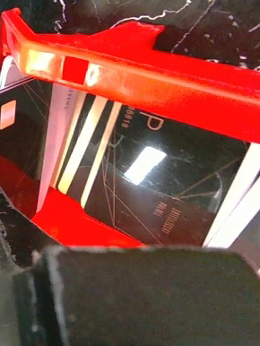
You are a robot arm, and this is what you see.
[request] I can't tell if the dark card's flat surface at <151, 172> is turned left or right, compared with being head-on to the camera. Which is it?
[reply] Left.
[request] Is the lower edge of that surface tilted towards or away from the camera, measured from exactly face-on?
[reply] Away.
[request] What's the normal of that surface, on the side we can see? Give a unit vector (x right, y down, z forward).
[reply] x=-0.29, y=0.38, z=-0.88
